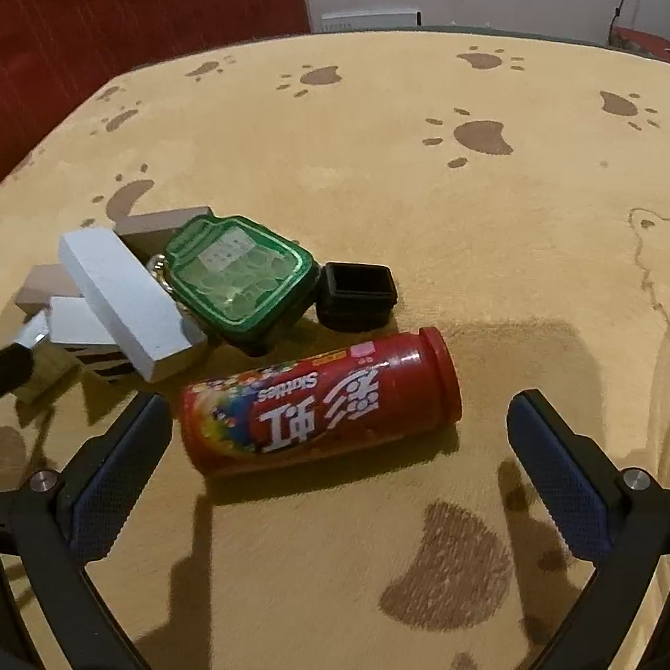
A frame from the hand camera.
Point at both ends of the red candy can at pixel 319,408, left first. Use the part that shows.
183,439 and 454,368

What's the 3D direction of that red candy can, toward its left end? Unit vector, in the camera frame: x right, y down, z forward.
[-0.96, 0.27, 0.01]

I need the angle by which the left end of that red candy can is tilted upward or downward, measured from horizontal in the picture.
down by 15 degrees

